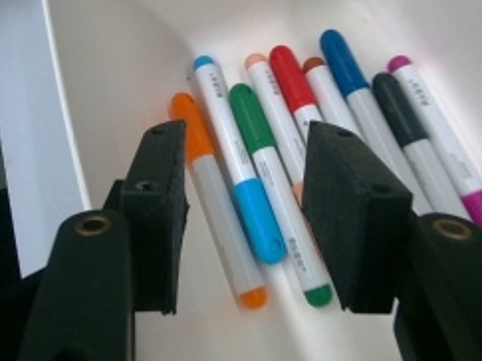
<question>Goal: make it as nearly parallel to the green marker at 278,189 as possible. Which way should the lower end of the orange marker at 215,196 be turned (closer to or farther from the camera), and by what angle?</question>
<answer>0 degrees.</answer>
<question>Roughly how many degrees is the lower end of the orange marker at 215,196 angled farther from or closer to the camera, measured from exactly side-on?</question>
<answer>13 degrees closer to the camera.</answer>
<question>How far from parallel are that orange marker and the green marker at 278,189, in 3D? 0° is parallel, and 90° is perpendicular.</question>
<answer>1 degree.</answer>
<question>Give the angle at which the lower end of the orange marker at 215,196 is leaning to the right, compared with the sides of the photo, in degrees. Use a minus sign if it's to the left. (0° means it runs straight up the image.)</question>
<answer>18</answer>
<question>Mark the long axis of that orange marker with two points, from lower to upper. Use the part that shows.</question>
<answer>251,309 and 181,92</answer>
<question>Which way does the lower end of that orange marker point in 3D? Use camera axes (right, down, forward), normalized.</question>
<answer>(0.32, 0.92, -0.22)</answer>
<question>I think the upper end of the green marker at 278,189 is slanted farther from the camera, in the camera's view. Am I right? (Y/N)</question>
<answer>Y</answer>
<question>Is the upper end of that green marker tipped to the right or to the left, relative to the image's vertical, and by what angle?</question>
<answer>21 degrees to the left.</answer>
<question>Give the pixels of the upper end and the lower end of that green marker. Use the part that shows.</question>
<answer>237,84 and 323,305</answer>
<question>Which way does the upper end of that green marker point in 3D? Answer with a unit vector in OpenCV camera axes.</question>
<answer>(-0.33, -0.92, 0.23)</answer>
